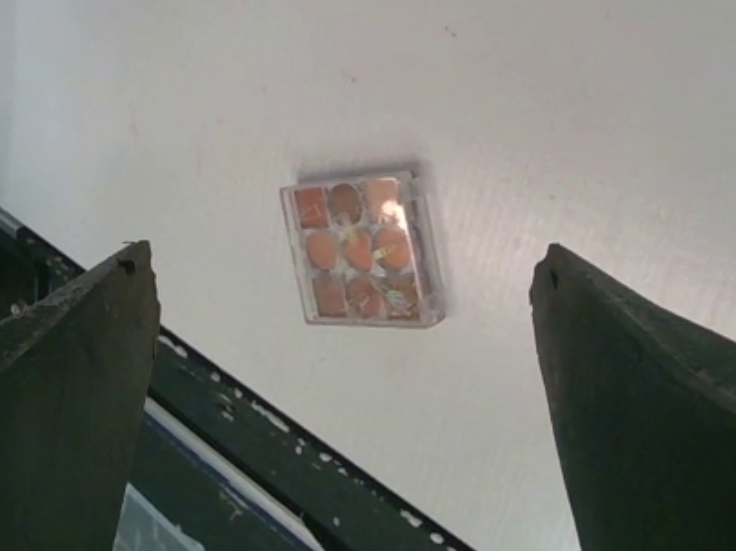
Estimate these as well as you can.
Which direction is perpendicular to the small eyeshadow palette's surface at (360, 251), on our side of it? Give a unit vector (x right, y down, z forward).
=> [-0.61, 0.27, -0.75]
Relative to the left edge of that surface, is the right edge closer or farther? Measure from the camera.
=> closer
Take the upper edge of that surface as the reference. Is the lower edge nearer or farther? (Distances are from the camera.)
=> farther
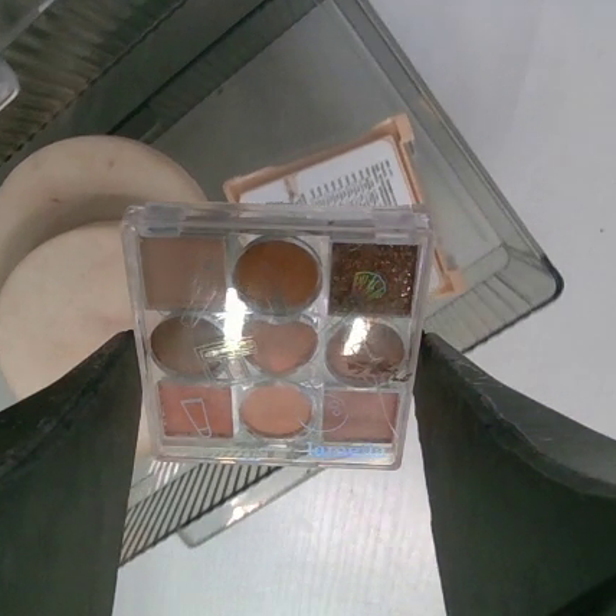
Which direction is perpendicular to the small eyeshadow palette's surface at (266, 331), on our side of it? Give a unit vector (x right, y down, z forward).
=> [0.01, 0.44, -0.90]
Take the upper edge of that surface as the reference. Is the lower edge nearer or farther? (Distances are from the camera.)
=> farther
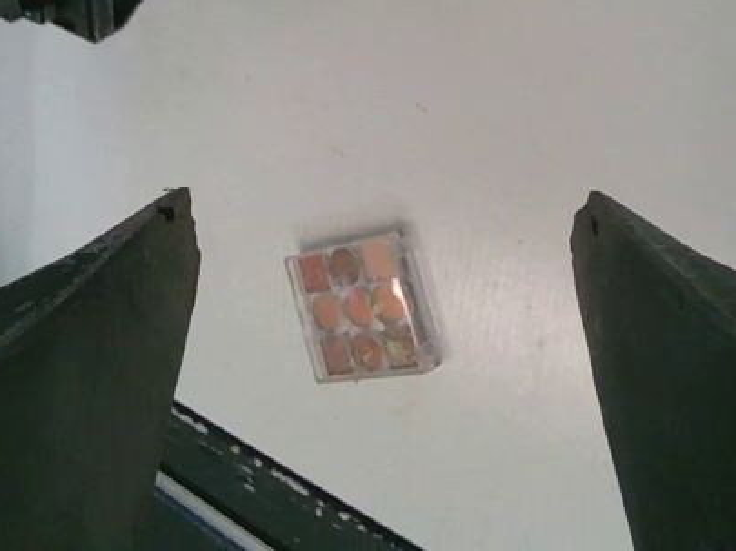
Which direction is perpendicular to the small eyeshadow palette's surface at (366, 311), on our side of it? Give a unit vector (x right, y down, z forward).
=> [-0.60, 0.23, -0.76]
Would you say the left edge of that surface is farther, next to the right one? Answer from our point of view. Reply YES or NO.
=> YES
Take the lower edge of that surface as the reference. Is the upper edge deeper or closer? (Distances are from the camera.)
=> closer
